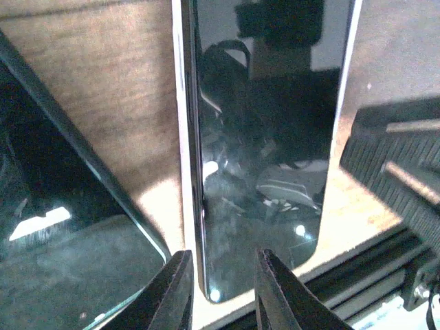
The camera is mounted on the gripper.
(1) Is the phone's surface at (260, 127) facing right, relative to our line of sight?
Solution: Yes
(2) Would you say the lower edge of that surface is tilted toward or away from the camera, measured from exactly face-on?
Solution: Away
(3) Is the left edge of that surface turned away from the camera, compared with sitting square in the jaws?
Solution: No
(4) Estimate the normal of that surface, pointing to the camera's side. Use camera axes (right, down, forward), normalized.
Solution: (0.42, 0.34, -0.84)
